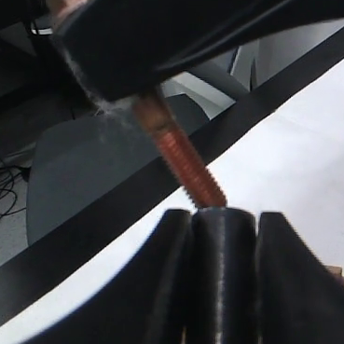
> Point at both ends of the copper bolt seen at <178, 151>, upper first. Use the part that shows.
<142, 92> and <215, 211>
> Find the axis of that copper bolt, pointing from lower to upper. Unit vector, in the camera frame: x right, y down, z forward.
[-0.52, -0.82, -0.23]
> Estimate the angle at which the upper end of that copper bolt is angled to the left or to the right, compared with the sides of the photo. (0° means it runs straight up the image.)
Left by 32°
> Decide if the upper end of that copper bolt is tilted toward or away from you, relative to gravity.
Away
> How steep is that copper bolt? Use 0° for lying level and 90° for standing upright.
59°
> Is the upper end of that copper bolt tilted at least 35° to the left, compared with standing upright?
No
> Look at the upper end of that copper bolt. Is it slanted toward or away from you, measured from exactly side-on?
Toward
